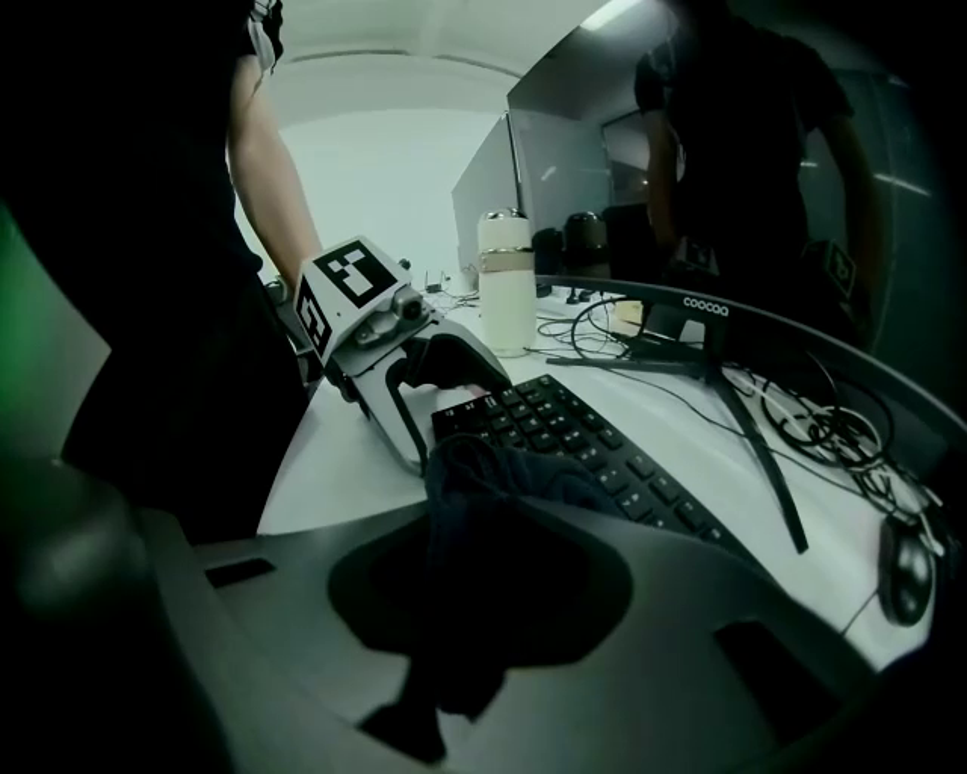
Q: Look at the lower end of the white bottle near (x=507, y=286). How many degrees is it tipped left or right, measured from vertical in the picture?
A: 1° right
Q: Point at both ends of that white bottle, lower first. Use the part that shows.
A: (x=507, y=357) and (x=505, y=209)
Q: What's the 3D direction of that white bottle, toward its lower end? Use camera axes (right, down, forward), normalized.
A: x=0.05, y=0.86, z=0.51
